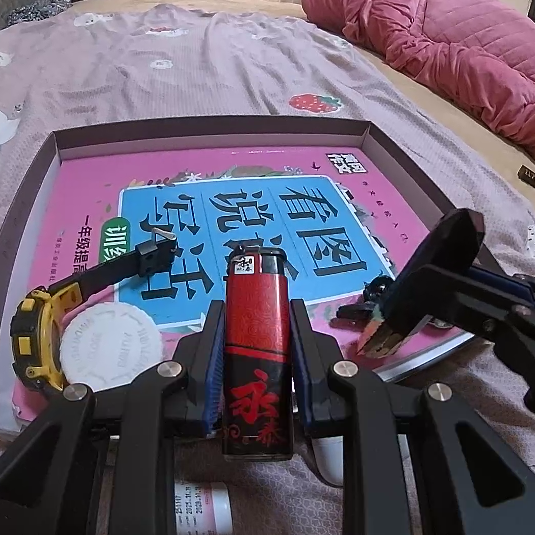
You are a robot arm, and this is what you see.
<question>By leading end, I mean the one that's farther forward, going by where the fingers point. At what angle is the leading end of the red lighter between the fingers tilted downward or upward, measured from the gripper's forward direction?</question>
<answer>42 degrees up.</answer>
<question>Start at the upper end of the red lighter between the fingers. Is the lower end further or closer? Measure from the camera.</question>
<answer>Closer.</answer>
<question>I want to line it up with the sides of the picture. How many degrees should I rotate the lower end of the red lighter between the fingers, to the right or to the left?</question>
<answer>0 degrees.</answer>
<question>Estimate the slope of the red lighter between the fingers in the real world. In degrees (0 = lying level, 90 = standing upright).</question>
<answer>10 degrees.</answer>
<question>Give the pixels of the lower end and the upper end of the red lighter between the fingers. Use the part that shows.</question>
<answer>(256, 460) and (257, 245)</answer>
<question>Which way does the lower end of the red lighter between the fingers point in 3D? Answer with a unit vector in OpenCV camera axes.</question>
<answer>(0.01, 0.90, -0.43)</answer>
